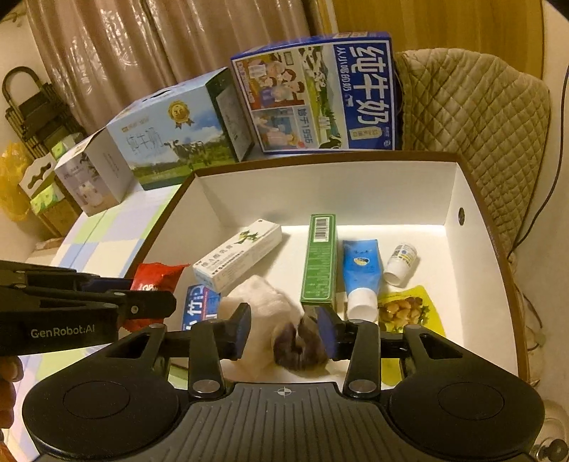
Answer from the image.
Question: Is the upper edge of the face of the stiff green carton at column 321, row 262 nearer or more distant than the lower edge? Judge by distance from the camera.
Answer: more distant

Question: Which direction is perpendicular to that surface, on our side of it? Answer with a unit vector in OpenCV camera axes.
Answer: [-0.20, -0.67, -0.71]

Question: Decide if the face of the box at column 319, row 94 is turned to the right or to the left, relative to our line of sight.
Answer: to the left

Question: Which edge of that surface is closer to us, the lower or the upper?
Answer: the upper edge

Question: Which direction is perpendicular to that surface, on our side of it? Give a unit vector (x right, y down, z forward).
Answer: [-0.30, 0.74, -0.61]

